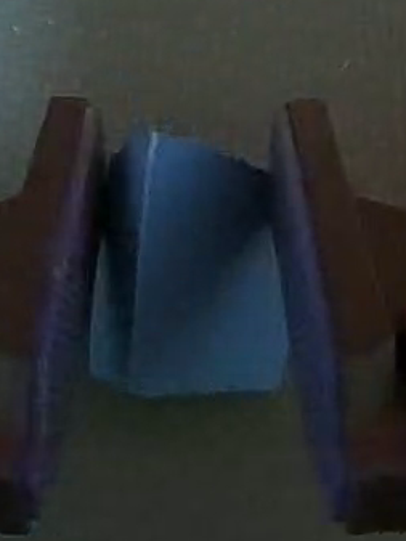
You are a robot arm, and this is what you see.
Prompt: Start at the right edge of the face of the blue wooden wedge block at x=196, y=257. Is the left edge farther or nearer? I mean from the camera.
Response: Nearer.

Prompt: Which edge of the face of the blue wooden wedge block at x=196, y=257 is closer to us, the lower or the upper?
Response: Upper.

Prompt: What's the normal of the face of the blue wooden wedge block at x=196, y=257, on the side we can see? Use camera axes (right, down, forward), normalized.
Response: (0.43, 0.39, -0.82)

